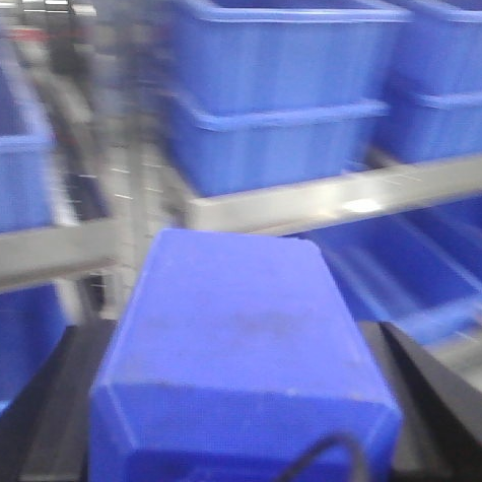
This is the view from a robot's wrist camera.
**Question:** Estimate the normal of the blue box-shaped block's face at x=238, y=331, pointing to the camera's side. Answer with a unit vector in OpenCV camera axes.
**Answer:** (0.08, -0.91, -0.40)

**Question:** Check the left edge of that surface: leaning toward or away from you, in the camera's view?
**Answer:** Toward.

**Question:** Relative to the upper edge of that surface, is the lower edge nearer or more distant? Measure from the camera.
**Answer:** Nearer.

